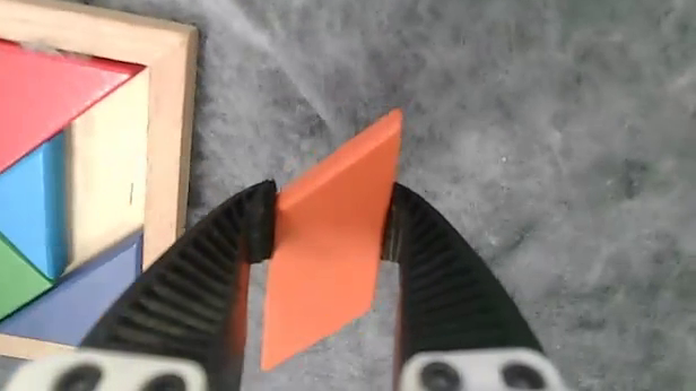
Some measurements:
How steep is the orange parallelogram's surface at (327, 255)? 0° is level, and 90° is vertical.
11°.

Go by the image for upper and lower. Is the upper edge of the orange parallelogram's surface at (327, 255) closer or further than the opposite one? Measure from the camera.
Closer.

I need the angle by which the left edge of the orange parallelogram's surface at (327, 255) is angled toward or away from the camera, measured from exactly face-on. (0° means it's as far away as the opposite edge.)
Toward by 7°.

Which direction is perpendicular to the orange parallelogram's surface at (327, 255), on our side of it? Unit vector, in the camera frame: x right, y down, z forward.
[0.12, 0.61, -0.78]

